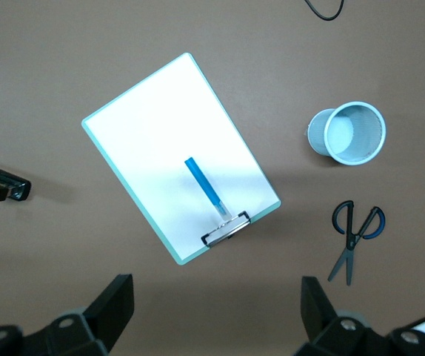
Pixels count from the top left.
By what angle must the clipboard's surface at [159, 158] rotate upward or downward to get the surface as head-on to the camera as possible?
Turn it up by 4 degrees.
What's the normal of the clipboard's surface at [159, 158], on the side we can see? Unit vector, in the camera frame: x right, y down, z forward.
[-0.07, 0.13, -0.99]
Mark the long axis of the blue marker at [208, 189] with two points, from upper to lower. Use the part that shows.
[187, 159] and [229, 220]
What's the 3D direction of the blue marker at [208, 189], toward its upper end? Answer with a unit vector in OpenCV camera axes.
[-0.55, -0.82, -0.15]
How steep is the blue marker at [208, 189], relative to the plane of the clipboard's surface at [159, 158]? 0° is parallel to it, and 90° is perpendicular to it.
5 degrees.
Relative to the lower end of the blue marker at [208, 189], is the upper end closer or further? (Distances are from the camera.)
Closer.
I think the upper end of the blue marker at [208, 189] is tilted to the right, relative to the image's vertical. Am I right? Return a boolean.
False
